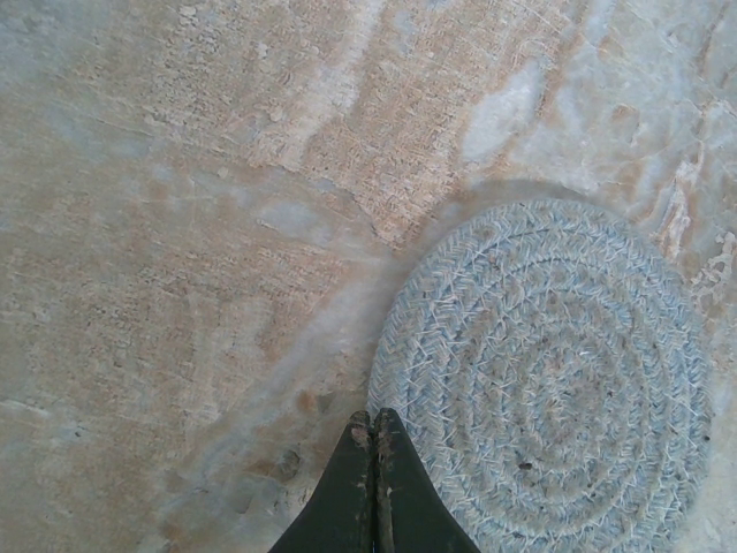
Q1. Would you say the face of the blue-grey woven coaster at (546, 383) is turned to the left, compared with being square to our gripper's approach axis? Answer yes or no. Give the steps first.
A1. Normal (right, down, forward): (0.30, -0.08, -0.95)
Fingers: (0.00, -0.46, 0.89)
Result: no

